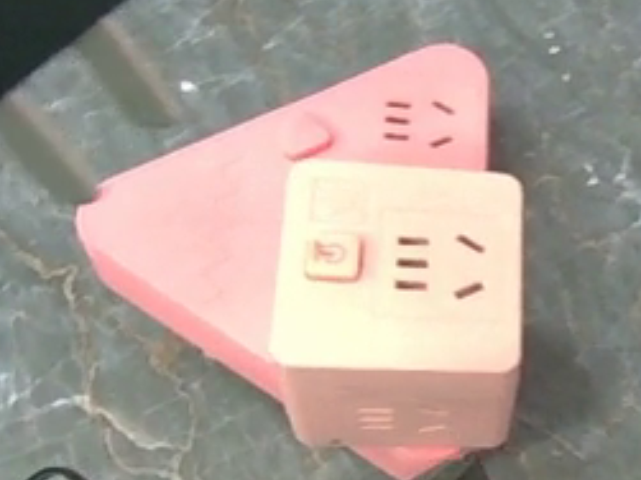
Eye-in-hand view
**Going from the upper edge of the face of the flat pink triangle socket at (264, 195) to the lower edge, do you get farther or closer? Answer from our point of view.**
closer

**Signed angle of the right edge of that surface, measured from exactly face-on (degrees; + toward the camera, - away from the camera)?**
7

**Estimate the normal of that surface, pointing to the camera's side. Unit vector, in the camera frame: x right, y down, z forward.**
[-0.06, -0.48, -0.88]

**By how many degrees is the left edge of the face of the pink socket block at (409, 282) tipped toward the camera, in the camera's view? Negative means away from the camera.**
-1

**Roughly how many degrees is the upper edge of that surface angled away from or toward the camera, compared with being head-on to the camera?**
27 deg away

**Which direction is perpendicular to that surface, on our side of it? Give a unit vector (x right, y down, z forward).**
[-0.07, -0.49, -0.87]

